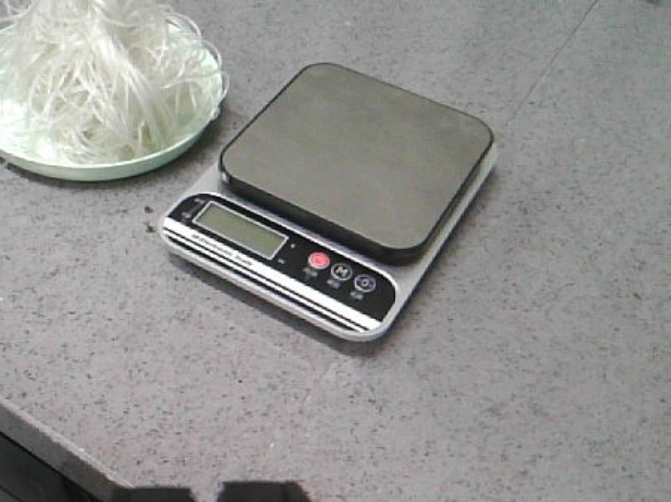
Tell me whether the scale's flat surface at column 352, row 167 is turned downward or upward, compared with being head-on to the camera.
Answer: up
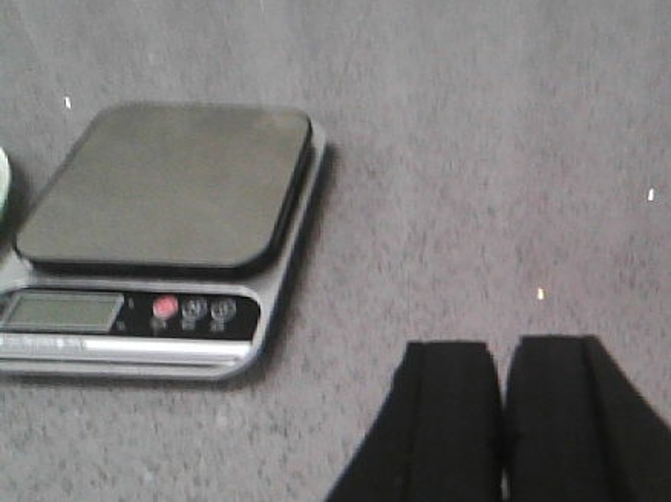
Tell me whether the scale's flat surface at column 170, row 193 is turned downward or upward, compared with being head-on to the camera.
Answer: up
